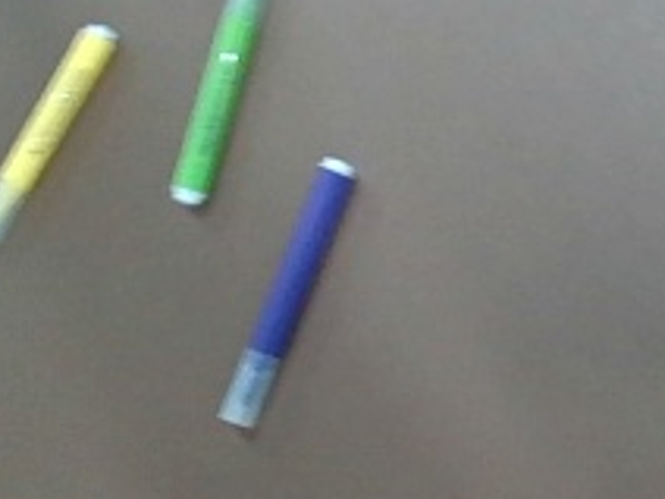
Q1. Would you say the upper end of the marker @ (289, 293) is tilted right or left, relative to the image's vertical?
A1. Right

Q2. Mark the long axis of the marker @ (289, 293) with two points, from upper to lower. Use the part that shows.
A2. (343, 161) and (234, 426)

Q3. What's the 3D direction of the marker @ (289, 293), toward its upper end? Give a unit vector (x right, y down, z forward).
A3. x=0.38, y=-0.93, z=0.03

